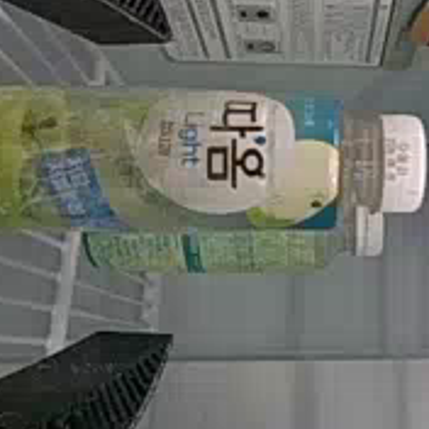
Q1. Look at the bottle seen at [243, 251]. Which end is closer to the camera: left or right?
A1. Right.

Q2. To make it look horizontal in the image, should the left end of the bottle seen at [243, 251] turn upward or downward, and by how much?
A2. Turn it 3 deg up.

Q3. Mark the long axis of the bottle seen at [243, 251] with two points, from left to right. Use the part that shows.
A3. [84, 259] and [385, 244]

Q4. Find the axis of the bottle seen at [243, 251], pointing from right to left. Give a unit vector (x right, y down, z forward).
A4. (-0.98, 0.04, 0.19)

